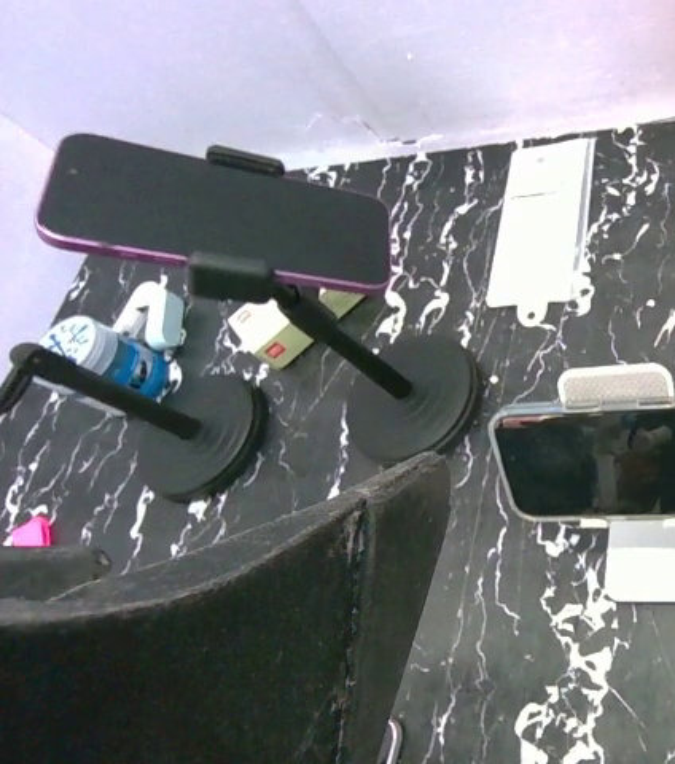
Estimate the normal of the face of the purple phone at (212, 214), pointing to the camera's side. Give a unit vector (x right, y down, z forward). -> (0.15, -0.51, -0.85)
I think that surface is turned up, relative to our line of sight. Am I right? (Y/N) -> Y
